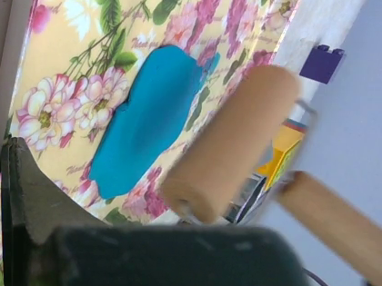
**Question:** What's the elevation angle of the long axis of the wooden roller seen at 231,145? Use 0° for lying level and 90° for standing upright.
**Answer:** 3 degrees

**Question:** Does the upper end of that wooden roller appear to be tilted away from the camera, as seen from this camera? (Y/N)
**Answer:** Y

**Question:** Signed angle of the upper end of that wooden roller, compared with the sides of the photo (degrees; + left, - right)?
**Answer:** -36

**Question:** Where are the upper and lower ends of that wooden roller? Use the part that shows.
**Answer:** 285,69 and 180,215

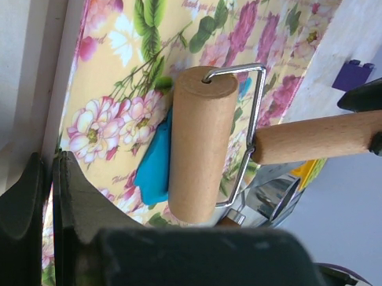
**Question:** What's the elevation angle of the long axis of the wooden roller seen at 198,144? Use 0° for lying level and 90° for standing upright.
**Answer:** 2 degrees

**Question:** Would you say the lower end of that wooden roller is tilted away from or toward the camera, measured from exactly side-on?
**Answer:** Away from the camera

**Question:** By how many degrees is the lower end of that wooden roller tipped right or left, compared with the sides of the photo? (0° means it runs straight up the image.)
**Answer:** 8 degrees left

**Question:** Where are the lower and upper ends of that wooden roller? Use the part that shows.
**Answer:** 188,222 and 209,66

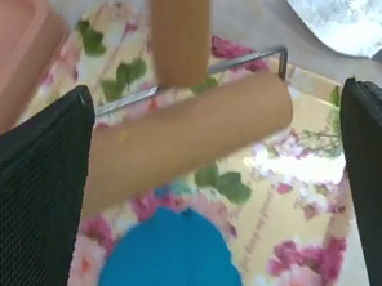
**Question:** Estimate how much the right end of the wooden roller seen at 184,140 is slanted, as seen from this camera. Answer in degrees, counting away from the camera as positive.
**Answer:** 7

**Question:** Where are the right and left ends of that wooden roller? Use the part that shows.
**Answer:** 290,94 and 71,187

